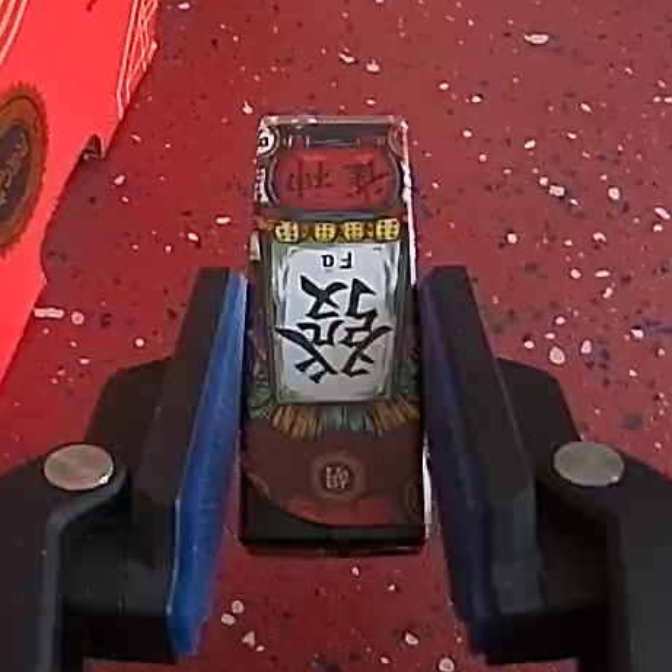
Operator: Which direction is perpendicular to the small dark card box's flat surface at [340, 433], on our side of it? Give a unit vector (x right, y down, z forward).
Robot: x=-0.01, y=-0.30, z=-0.96
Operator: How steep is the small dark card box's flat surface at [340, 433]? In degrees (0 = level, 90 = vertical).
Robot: 11 degrees
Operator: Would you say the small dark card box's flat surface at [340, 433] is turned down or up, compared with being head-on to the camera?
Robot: up
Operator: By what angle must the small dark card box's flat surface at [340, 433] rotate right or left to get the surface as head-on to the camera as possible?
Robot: 0 degrees
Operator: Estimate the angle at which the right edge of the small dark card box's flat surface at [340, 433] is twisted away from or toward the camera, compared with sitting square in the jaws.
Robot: 2 degrees toward
